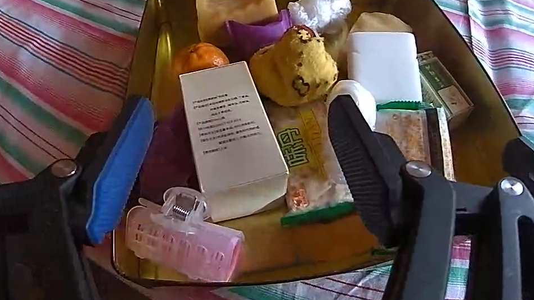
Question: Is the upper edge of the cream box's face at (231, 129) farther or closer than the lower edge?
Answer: Farther

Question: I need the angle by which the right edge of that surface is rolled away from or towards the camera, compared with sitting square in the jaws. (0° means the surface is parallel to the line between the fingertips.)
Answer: Towards by 5°

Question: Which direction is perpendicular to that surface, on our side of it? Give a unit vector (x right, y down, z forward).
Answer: (-0.01, -0.50, -0.87)

